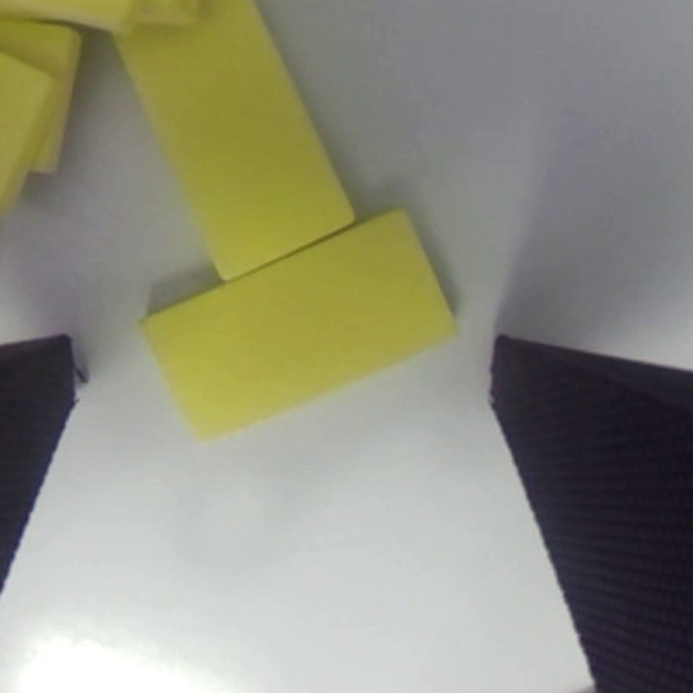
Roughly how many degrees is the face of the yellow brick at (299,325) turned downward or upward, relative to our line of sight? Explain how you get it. Normal (right, down, forward): [0.06, 0.18, -0.98]
Result: 9 degrees down
